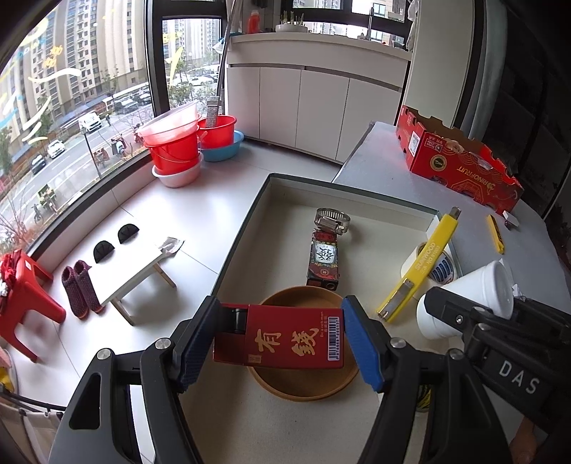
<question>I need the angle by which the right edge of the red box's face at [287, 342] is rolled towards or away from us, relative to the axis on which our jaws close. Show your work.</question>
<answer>Normal (right, down, forward): [0.04, -0.57, -0.82]
Line between the fingertips: [1.00, 0.01, 0.04]
Result: 0°</answer>
